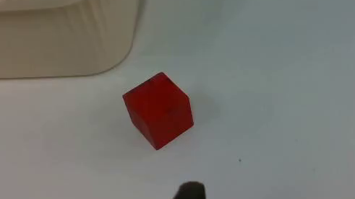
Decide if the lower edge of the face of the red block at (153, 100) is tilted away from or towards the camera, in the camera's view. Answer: towards
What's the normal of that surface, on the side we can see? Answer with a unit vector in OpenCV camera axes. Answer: x=-0.07, y=-0.60, z=-0.80
